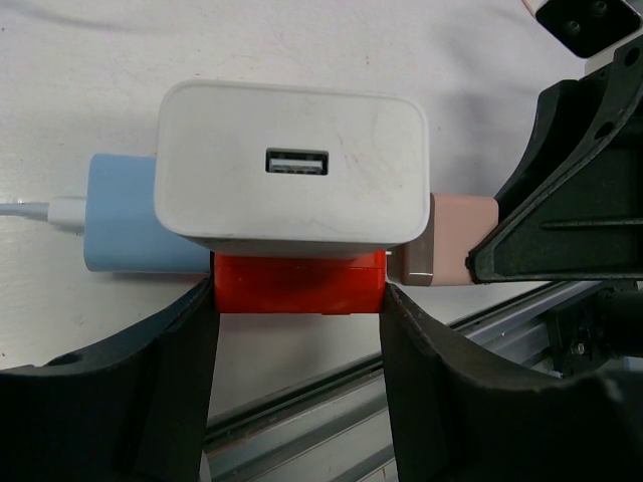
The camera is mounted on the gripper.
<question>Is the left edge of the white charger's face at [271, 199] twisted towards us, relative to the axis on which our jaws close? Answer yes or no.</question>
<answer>Yes</answer>
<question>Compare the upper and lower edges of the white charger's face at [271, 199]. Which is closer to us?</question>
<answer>Lower</answer>
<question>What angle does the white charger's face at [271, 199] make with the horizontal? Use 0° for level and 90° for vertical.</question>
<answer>27°</answer>
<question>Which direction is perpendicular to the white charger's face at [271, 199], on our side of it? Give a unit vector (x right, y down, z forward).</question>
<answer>[0.14, -0.07, -0.99]</answer>
